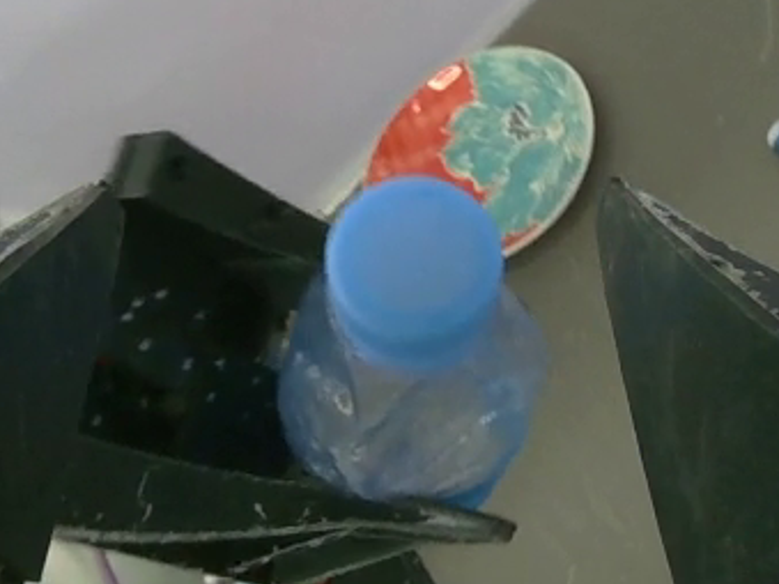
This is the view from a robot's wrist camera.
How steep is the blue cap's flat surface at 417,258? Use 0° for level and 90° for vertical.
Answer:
39 degrees
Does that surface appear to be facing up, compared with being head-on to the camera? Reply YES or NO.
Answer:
YES
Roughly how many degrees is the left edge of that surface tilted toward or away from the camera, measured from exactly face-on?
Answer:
6 degrees toward
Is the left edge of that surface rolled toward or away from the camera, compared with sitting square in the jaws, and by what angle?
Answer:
2 degrees toward
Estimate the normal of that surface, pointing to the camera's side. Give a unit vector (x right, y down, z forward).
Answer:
[0.06, -0.32, -0.95]
